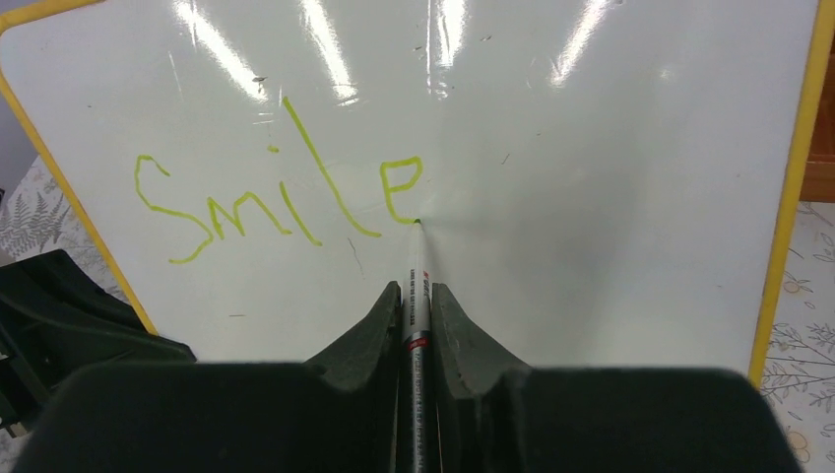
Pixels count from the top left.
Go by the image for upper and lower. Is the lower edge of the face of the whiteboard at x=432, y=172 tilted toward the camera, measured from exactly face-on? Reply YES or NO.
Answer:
NO
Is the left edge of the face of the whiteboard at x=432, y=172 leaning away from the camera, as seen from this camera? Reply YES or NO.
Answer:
YES
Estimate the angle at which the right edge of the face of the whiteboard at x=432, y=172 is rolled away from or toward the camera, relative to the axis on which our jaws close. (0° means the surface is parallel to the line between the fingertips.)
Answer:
Toward the camera by 10°
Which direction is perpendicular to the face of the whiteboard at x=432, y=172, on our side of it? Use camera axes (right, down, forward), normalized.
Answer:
(-0.18, 0.49, -0.85)
